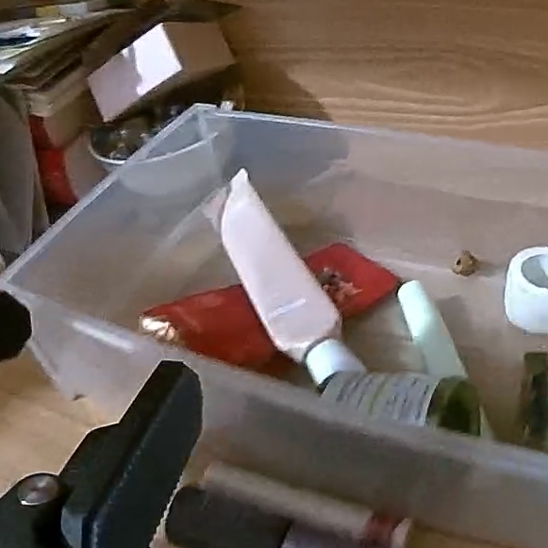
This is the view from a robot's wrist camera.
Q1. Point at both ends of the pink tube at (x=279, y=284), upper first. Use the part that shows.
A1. (x=221, y=181) and (x=340, y=384)

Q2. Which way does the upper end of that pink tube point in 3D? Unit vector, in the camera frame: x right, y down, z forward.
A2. (-0.39, -0.67, 0.63)

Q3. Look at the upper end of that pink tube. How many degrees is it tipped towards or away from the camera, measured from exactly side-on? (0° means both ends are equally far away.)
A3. away by 40°

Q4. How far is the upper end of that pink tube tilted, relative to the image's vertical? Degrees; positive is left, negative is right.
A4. 30

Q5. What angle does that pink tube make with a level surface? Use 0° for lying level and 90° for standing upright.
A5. 9°

